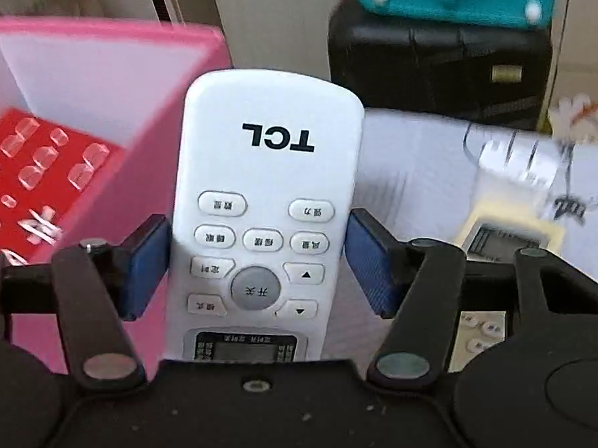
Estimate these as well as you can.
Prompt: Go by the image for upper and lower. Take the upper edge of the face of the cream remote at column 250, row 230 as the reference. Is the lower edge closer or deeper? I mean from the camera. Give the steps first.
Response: Normal (right, down, forward): (0.14, 0.25, -0.96)
Result: deeper

